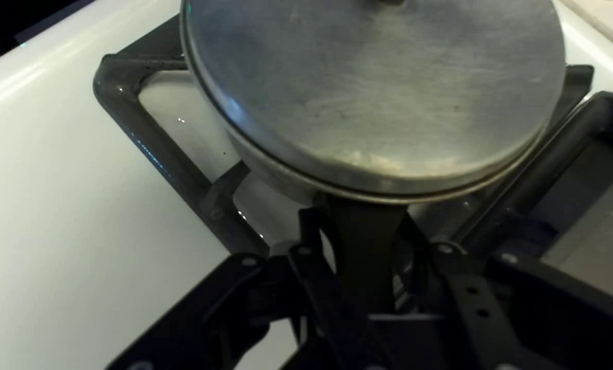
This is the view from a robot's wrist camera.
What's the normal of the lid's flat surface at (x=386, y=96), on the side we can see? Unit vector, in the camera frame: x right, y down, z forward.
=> [0.13, -0.30, -0.94]
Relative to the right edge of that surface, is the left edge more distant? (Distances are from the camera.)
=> no
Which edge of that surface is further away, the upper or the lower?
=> upper
